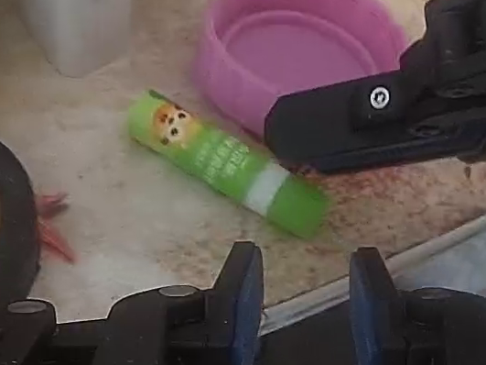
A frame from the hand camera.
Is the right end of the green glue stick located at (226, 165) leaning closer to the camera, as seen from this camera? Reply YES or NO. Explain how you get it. Ends: right (322, 225); left (131, 105)
Axis, left to right (right, down, forward): x=0.84, y=0.52, z=-0.16
Result: YES
